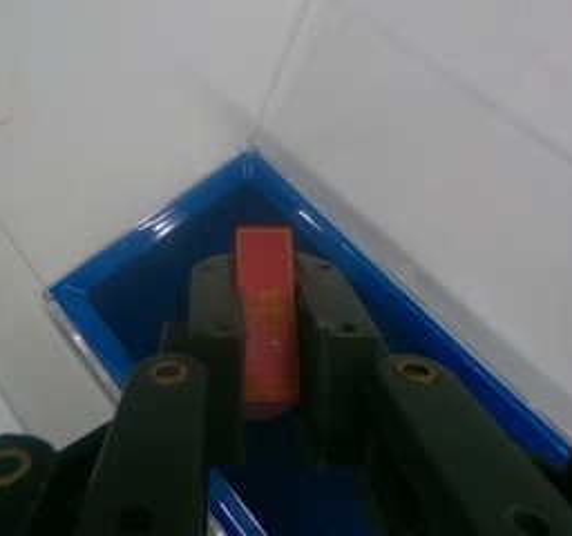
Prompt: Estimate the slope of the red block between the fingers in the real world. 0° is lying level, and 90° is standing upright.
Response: 3 deg

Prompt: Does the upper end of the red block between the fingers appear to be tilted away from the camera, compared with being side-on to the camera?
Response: yes

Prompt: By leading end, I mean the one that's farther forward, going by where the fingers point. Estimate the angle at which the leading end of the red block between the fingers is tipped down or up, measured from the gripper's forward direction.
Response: 45 deg up

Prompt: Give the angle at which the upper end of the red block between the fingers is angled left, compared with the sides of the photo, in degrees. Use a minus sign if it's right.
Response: 4

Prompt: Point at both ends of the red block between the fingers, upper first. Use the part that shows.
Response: 262,228 and 274,418

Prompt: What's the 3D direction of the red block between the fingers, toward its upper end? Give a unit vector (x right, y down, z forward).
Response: [-0.07, -0.89, 0.44]

